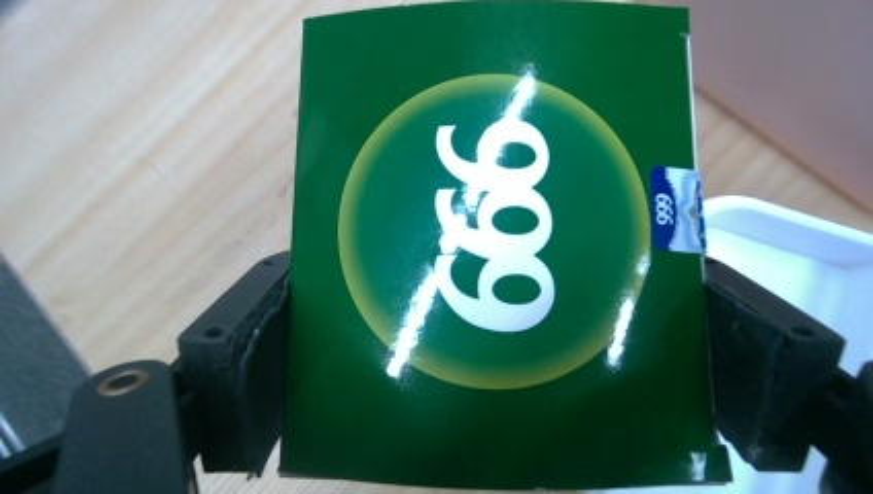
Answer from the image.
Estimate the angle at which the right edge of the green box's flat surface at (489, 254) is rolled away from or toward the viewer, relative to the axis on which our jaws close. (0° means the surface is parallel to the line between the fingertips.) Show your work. Normal (right, down, forward): [-0.07, -0.09, -0.99]
Line between the fingertips: [1.00, 0.00, 0.00]
Result: toward the viewer by 4°
